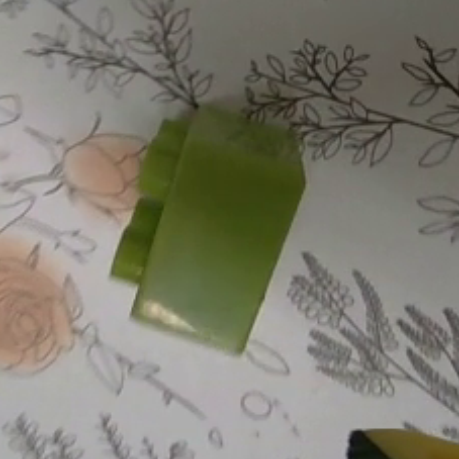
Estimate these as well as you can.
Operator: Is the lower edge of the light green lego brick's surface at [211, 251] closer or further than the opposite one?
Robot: Further.
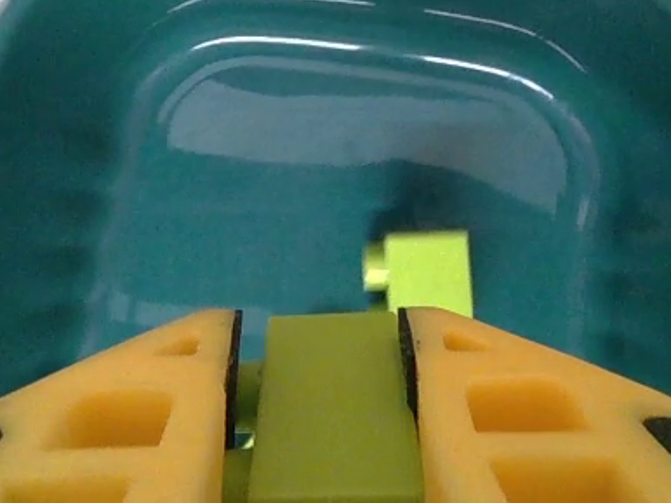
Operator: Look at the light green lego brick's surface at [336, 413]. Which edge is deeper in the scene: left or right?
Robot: Left.
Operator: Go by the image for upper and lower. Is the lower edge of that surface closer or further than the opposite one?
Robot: Closer.
